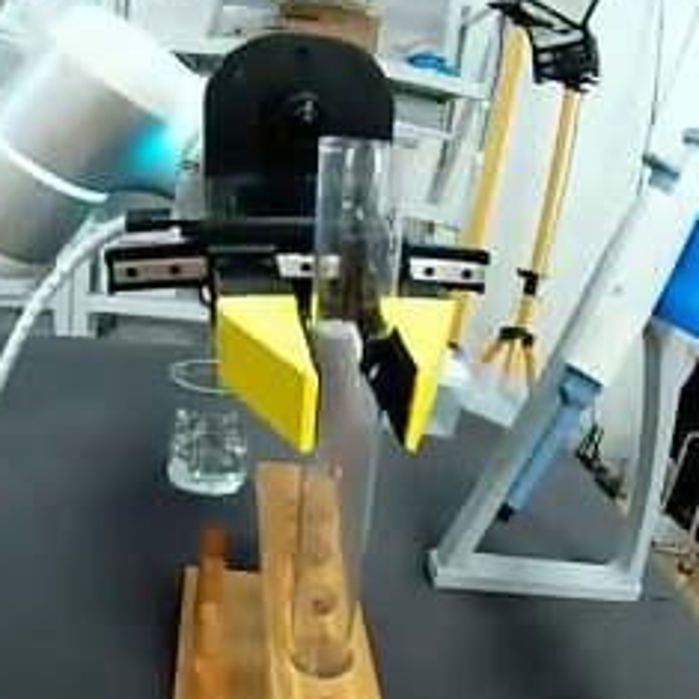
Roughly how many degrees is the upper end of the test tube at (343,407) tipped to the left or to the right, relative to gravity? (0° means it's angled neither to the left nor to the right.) 6° left
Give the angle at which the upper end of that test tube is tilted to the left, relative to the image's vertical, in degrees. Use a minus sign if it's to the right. -5
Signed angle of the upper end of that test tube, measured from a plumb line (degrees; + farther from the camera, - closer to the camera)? 1
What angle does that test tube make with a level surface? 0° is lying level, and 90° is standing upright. 84°
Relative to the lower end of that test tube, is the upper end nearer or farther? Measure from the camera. nearer
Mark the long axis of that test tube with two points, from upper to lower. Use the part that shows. (360,139) and (317,676)
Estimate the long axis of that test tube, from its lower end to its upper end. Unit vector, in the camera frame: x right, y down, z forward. (0.08, -0.97, -0.24)
